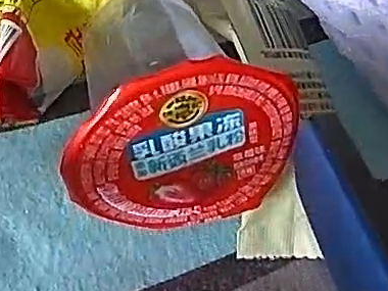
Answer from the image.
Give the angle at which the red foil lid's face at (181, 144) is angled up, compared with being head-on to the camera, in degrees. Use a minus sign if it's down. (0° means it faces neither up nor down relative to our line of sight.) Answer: -40
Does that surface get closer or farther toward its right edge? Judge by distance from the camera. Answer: Farther.
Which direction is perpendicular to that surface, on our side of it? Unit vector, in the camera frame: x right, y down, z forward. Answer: [0.25, 0.63, -0.74]
